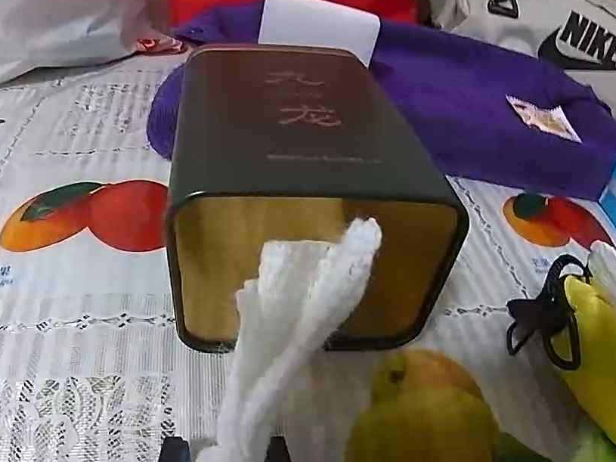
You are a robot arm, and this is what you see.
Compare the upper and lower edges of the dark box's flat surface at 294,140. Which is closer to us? The lower edge.
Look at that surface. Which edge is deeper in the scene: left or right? The right edge.
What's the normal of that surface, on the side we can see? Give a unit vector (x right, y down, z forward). [0.11, -0.76, -0.64]
